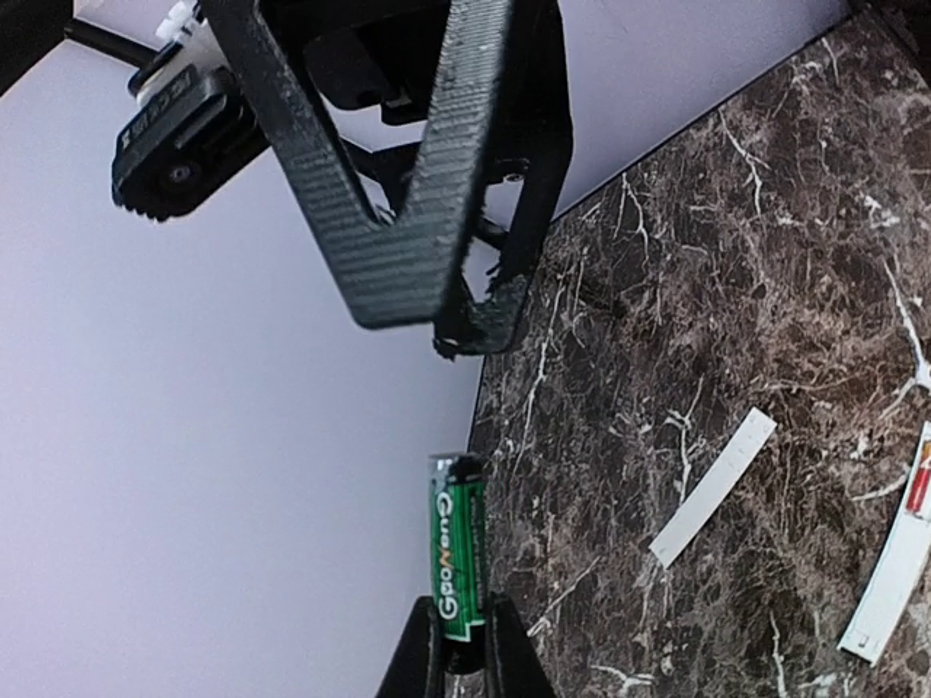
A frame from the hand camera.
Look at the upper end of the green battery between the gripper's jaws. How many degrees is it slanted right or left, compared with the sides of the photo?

left by 2°

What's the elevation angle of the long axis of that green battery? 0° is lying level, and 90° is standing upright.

22°

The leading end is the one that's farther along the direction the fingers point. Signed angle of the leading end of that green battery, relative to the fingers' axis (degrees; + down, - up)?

-60

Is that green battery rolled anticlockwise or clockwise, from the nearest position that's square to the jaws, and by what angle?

anticlockwise by 1°

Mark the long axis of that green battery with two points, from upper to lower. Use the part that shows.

(455, 453) and (462, 666)

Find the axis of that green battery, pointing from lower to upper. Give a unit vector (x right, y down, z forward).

[-0.04, -0.99, 0.12]

